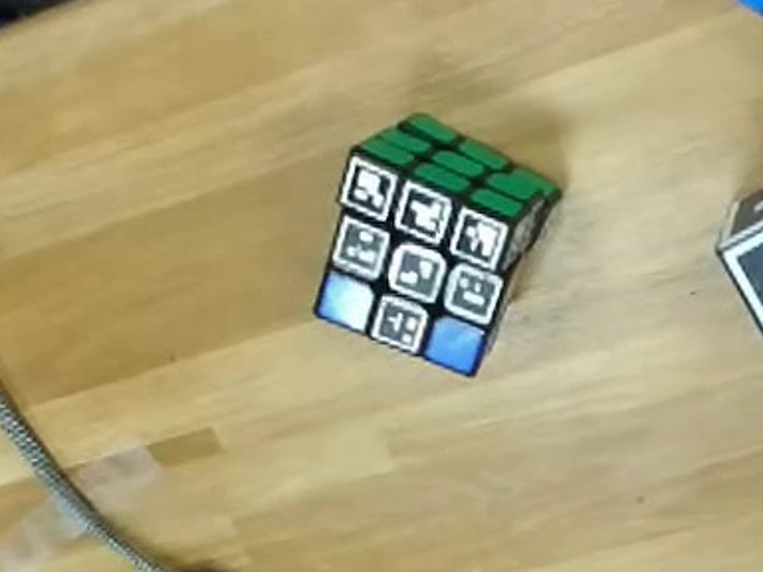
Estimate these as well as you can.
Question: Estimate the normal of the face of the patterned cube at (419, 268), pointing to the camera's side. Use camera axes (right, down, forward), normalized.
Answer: [-0.30, 0.32, -0.90]

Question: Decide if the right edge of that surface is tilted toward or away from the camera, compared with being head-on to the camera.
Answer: toward

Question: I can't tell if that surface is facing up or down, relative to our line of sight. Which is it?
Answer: down

